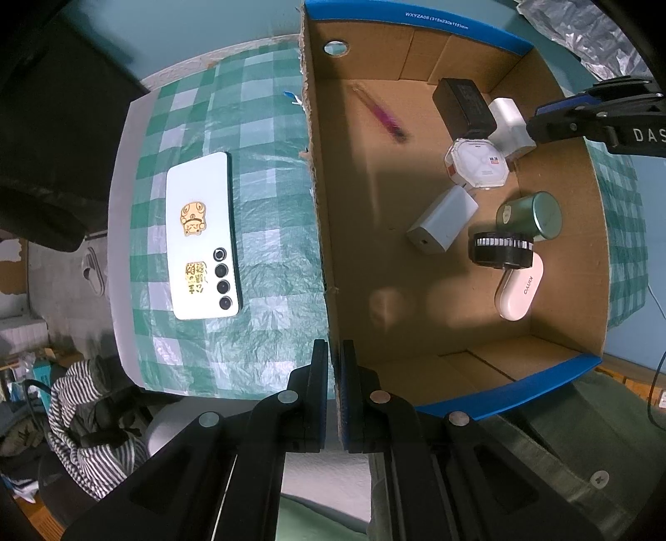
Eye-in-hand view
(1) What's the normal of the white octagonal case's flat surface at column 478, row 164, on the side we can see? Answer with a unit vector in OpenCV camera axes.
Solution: [-0.01, 0.00, -1.00]
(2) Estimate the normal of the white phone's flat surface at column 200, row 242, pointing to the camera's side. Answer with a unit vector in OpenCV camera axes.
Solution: [0.00, 0.00, -1.00]
